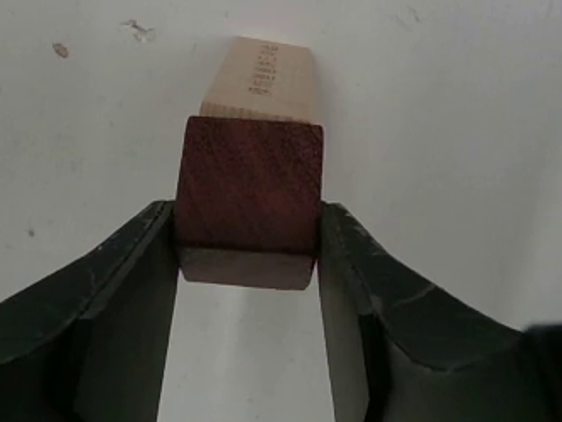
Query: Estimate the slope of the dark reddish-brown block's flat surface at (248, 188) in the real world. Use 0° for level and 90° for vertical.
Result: 33 degrees.
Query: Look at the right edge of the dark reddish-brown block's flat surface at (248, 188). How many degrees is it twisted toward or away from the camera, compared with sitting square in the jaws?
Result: Away by 2 degrees.
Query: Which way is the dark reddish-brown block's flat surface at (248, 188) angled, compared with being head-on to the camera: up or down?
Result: Up.
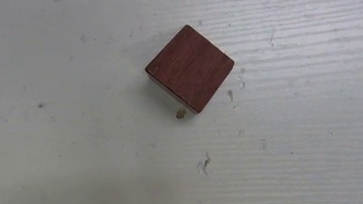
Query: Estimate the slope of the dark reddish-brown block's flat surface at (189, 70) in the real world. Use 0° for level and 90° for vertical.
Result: 44 degrees.
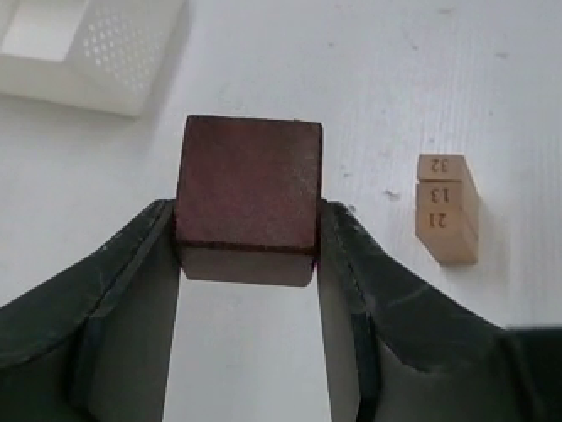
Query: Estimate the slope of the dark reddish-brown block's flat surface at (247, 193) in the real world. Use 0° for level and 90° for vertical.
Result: 23 degrees.
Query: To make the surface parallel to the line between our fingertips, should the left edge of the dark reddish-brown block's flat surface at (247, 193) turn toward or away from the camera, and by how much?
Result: Turn it away from the camera by 1 degree.
